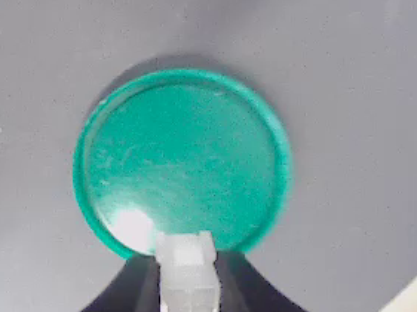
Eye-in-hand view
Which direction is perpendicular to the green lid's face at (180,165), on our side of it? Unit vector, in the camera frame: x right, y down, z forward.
[0.17, 0.18, -0.97]

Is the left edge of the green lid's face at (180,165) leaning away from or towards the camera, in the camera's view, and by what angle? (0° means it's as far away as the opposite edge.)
6 deg towards.

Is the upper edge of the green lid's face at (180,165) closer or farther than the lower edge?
Closer.

